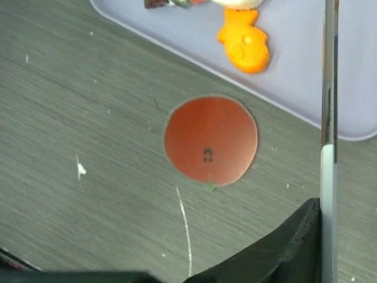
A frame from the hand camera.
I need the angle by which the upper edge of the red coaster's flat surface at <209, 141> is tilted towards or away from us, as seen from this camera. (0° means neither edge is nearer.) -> 7° away from us
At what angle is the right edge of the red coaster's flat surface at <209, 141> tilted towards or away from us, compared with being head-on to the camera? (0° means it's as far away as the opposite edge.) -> 29° towards us
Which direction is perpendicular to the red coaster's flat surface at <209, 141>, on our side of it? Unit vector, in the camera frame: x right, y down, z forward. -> [-0.52, -0.10, -0.85]
